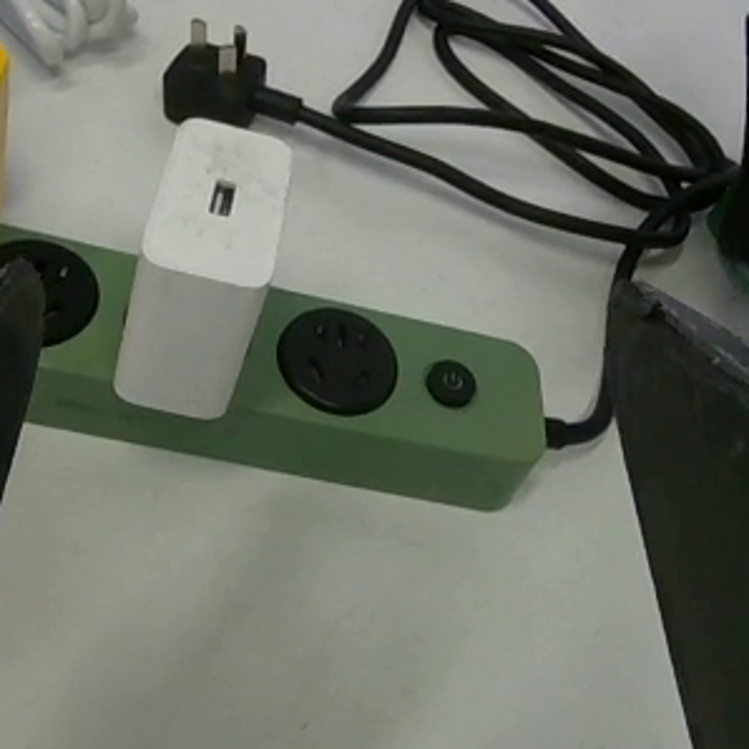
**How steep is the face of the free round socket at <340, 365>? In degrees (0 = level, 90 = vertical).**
1°

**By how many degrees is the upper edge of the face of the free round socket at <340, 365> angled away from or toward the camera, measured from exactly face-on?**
away from the camera by 36°

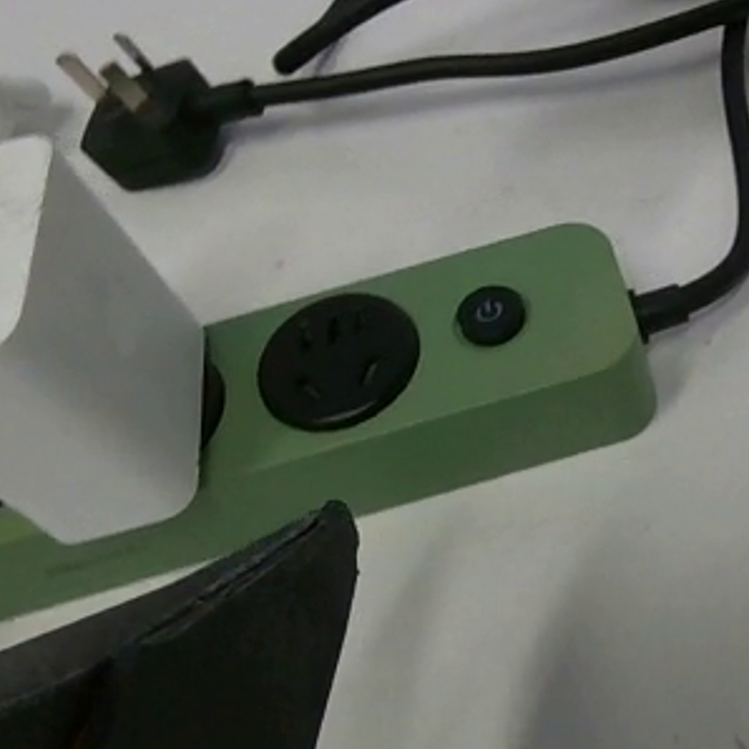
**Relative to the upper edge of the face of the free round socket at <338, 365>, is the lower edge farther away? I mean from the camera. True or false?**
false

